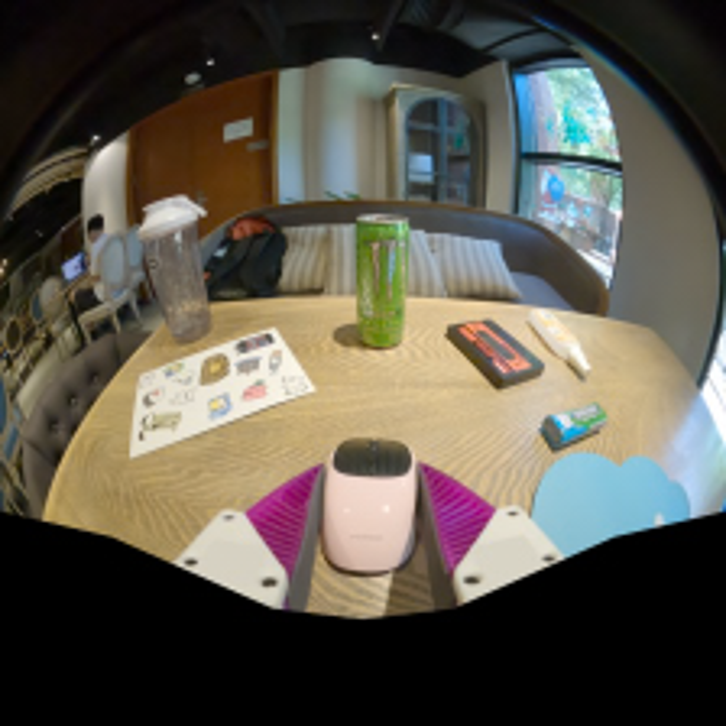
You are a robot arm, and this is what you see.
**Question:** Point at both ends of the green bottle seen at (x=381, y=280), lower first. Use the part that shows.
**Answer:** (x=379, y=345) and (x=383, y=215)

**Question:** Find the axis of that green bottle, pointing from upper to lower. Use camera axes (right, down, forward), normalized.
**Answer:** (0.00, 0.82, 0.57)

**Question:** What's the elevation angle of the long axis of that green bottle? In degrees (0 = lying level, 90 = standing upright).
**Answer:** 88 degrees

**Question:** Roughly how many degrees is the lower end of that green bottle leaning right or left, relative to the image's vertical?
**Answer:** 2 degrees left

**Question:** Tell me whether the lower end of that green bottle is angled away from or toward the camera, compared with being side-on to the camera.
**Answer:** away

